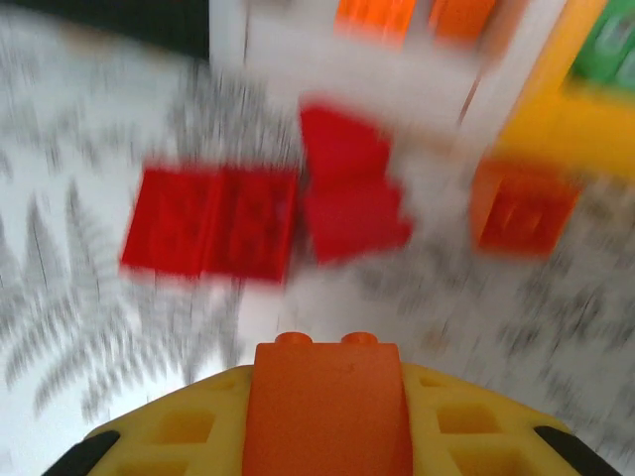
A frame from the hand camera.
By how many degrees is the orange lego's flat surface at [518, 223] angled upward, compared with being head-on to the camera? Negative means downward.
-23
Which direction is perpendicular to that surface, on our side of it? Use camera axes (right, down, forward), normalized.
[-0.15, 0.41, -0.90]
